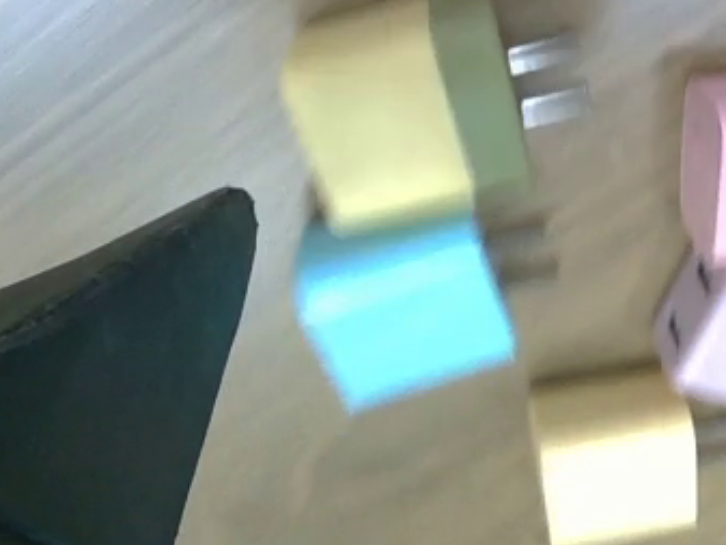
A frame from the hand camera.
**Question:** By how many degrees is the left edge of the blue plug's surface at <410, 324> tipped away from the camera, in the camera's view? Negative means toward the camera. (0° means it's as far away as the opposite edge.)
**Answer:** -3

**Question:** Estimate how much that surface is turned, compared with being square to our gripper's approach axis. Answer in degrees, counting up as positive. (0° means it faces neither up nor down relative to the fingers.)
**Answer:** 24

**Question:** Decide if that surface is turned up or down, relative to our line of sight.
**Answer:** down

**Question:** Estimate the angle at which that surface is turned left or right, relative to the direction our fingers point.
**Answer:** 10 deg right

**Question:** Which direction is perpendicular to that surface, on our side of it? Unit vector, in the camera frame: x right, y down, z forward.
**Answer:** (-0.01, 0.61, -0.79)

